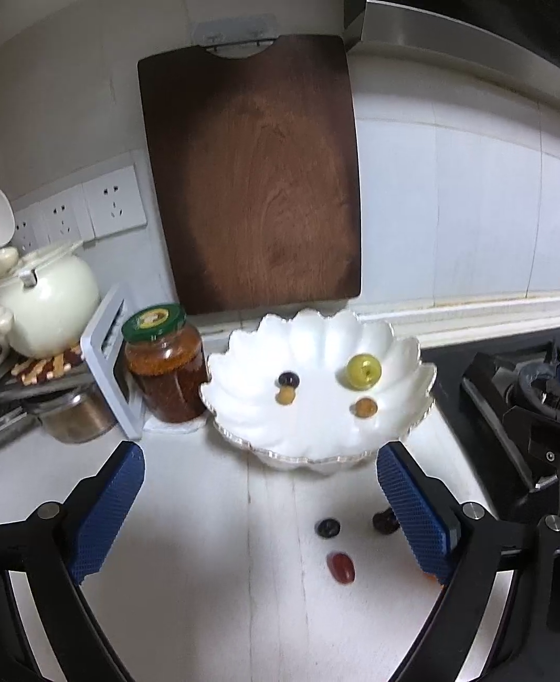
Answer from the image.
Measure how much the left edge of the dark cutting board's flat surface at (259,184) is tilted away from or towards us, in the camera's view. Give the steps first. Normal (right, down, forward): x=0.07, y=0.52, z=-0.85
Result: towards by 1°
